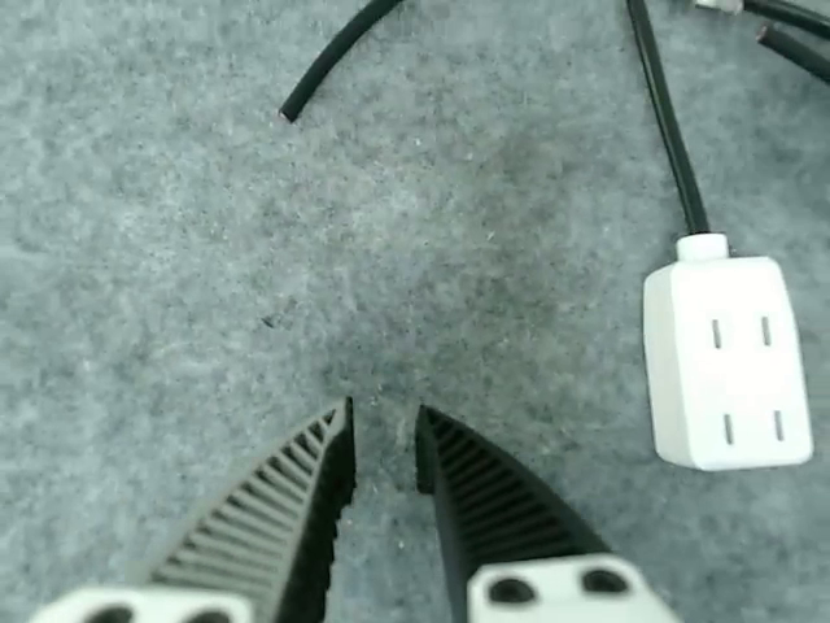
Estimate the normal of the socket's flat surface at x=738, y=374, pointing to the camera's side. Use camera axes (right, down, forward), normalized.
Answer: [-0.02, -0.13, -0.99]
